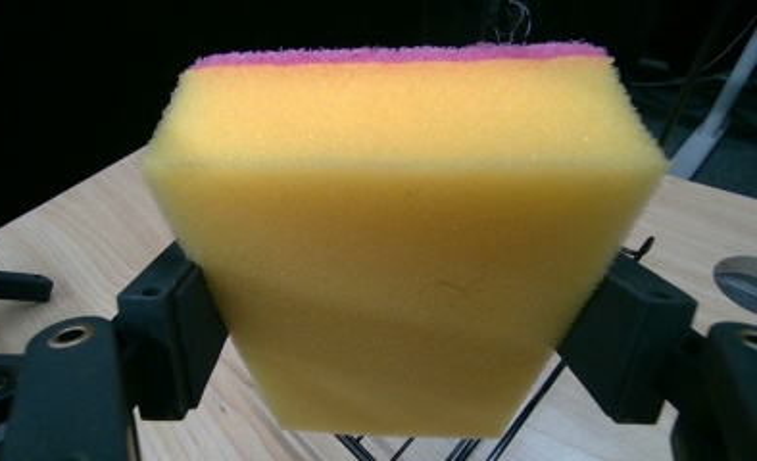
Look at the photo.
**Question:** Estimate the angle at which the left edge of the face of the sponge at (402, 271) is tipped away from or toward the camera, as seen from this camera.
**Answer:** 0°

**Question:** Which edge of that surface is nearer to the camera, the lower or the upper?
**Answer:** the upper edge

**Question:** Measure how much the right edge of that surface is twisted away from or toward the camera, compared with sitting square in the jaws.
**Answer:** toward the camera by 5°

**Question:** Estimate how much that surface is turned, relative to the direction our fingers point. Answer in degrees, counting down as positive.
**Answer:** 30

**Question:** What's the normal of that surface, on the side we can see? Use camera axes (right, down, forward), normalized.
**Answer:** x=-0.03, y=0.74, z=-0.67

